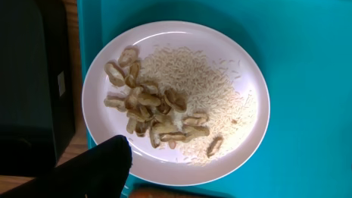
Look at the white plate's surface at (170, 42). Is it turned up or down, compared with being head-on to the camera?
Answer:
down
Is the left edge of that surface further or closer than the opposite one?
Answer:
further
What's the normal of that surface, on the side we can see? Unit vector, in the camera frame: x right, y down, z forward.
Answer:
(-0.15, 0.42, -0.89)
